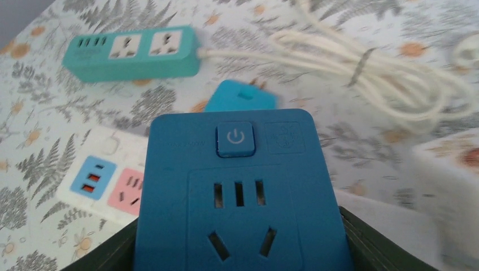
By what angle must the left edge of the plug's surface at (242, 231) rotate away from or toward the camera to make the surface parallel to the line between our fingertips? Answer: Turn it 5° away from the camera.
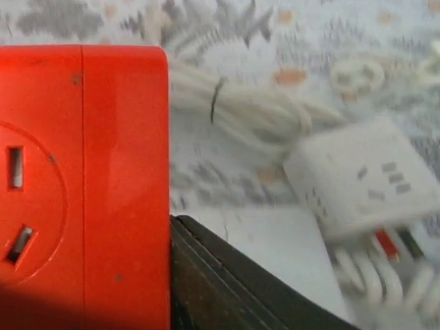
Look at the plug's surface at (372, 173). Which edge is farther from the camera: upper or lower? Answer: Upper.
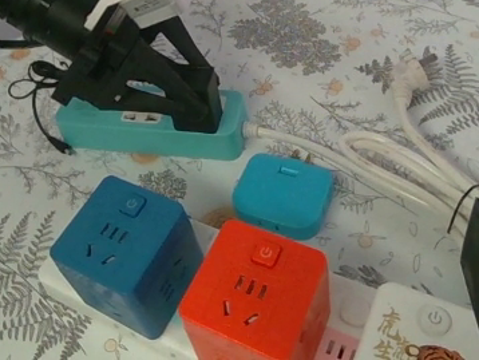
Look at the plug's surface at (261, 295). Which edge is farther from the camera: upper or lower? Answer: Upper.
